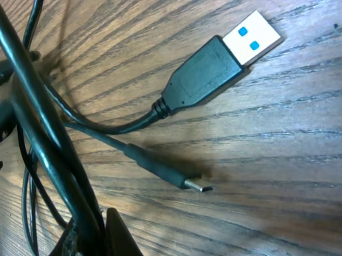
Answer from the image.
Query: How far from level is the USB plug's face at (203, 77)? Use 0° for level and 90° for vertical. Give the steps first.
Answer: Normal (right, down, forward): [-0.46, 0.14, -0.88]
Up: [-0.51, 0.14, -0.85]
Result: 3 deg
